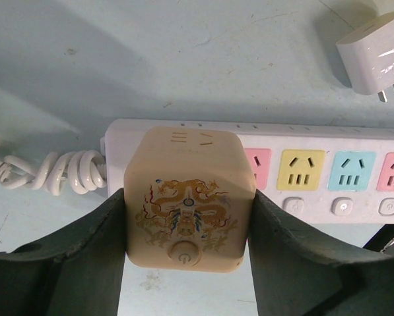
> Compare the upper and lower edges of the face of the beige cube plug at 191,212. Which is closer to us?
the upper edge
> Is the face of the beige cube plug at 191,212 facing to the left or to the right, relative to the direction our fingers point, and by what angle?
2° to the left
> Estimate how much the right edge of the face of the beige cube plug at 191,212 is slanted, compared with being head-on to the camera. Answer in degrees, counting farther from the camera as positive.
-2
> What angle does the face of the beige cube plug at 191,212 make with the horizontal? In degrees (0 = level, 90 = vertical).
7°
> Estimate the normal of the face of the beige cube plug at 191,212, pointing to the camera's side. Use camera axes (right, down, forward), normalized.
(-0.02, 0.30, -0.95)
